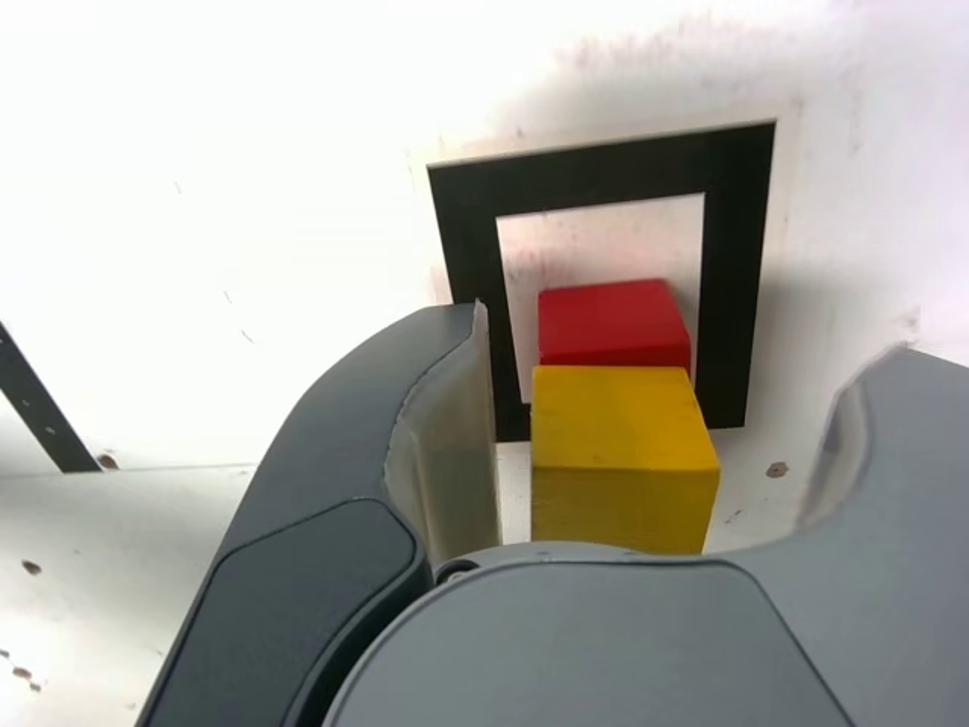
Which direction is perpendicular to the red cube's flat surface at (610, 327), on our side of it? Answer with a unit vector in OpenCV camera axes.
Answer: x=-0.15, y=-0.82, z=-0.55
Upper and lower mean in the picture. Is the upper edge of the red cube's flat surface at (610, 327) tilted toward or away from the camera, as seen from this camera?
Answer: away from the camera
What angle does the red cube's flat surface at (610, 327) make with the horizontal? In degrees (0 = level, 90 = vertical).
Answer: 88 degrees
